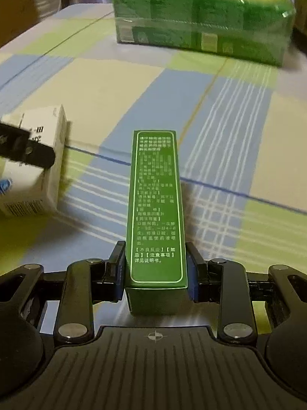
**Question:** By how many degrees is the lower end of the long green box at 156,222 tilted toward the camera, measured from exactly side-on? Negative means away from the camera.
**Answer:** 34

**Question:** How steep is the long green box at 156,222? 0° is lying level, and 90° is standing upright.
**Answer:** 0 degrees

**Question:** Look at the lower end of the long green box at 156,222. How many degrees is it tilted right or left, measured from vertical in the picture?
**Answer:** Right by 2 degrees

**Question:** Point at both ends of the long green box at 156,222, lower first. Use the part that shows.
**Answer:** 160,314 and 152,130

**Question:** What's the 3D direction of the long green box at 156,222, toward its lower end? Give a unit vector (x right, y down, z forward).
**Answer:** (0.03, 0.83, -0.56)

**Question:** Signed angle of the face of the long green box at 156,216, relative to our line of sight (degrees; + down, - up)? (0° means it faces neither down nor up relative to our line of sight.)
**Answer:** -32

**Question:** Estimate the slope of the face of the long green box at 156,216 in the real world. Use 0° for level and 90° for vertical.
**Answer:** 1 degree

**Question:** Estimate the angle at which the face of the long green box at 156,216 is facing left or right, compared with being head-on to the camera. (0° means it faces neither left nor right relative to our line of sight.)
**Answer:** Left by 1 degree

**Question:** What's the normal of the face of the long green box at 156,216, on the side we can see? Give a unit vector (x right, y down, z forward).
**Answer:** (-0.02, -0.56, -0.82)

